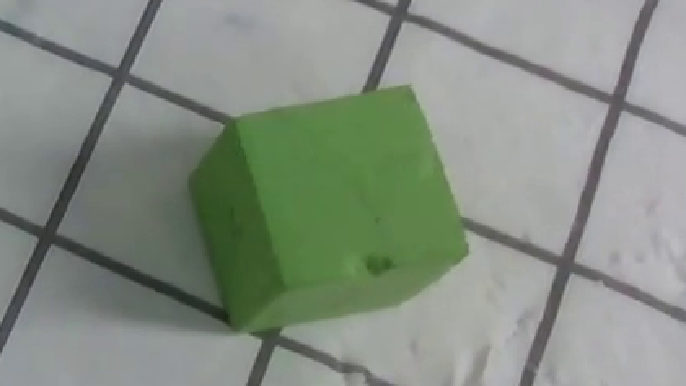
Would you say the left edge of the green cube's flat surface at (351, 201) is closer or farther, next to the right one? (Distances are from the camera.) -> Closer
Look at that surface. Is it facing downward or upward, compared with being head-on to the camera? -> Up
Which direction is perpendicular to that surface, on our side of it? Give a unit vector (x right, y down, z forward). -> (0.30, -0.32, -0.90)
